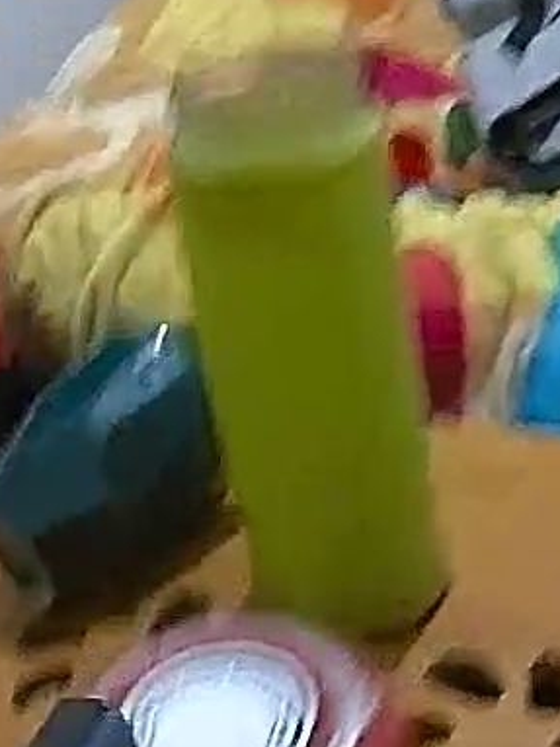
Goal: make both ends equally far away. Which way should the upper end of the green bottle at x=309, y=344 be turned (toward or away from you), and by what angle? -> Turn it 28 degrees away from me.
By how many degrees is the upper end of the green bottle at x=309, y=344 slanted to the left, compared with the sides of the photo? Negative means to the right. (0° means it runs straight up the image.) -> 6
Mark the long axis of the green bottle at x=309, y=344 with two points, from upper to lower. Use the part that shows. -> x=280, y=49 and x=343, y=639
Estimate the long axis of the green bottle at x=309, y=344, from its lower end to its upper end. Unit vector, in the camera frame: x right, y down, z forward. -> x=-0.11, y=-0.88, z=-0.45
